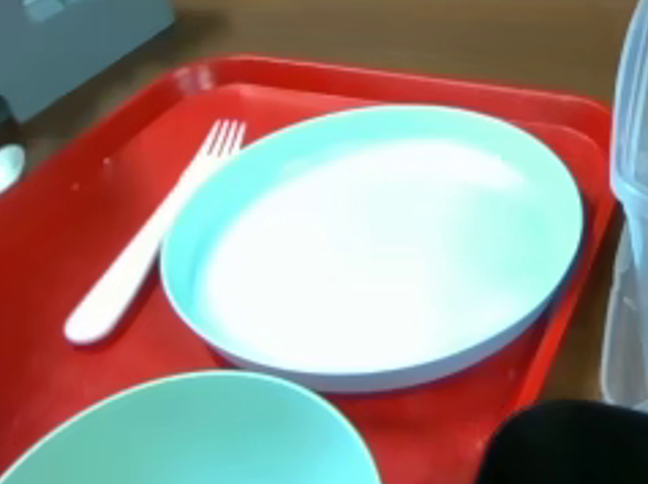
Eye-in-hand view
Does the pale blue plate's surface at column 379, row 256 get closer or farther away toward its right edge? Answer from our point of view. Closer.
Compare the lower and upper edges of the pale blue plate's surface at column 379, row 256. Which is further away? The upper edge.
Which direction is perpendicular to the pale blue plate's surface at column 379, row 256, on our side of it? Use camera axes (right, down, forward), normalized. x=-0.18, y=-0.77, z=-0.62
